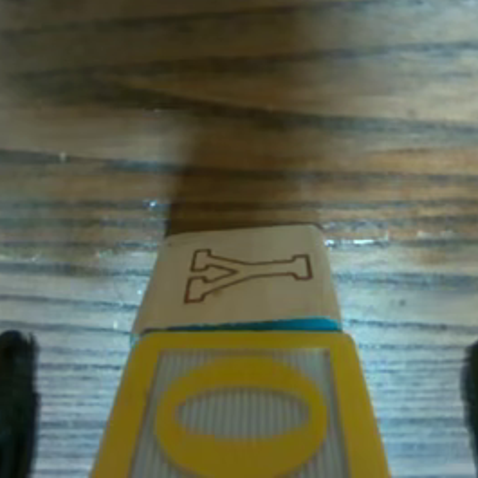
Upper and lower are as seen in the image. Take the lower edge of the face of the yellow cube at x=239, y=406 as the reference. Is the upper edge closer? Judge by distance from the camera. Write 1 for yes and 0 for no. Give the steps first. Normal (right, down, forward): x=-0.05, y=-0.87, z=-0.50
Result: 0
